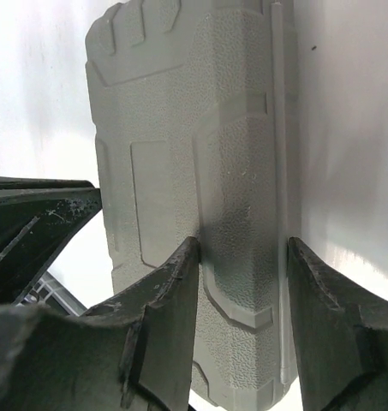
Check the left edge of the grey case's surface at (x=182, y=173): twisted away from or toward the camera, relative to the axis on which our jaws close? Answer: away from the camera
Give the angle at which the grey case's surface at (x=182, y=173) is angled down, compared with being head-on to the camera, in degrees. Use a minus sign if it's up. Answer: 6
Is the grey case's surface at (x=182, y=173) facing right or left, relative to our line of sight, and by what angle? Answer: 51 degrees left
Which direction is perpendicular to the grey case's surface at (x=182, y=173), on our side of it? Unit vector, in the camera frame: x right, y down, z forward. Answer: (-0.75, 0.13, -0.65)
